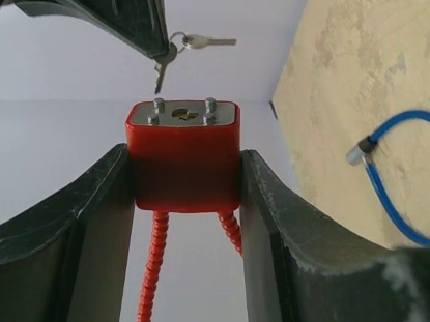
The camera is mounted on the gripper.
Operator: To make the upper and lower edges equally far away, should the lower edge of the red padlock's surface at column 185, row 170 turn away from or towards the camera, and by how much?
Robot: turn it towards the camera by 27°
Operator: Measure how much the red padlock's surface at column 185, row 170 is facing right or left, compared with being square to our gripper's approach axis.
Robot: left by 4°
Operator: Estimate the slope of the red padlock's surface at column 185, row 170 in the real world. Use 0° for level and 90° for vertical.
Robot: 77°
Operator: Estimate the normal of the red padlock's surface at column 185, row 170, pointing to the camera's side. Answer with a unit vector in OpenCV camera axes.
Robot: [-0.04, 0.43, -0.90]
